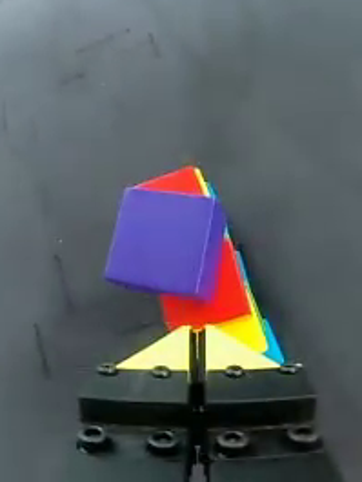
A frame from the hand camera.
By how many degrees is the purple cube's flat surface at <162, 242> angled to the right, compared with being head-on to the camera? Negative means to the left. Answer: -13
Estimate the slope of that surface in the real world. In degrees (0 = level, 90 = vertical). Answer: 1°
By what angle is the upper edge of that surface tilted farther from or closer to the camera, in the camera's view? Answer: 14° farther
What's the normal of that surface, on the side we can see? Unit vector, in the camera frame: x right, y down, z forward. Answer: (-0.18, -0.25, -0.95)
